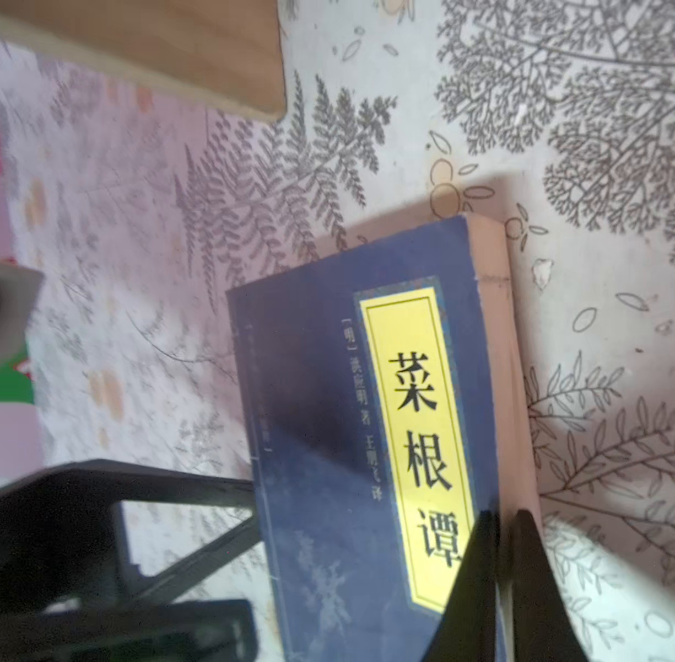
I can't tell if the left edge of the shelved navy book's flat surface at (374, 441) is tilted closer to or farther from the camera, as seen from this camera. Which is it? farther from the camera
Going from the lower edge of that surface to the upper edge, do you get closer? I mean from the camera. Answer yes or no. yes
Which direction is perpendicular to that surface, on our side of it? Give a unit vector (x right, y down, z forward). x=-0.81, y=0.11, z=-0.58
